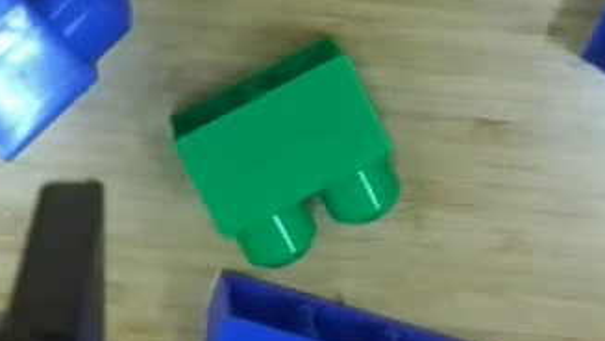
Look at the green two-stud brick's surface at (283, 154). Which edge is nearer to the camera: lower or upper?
Upper.

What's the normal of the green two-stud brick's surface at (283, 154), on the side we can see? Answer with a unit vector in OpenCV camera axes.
[0.09, 0.27, -0.96]

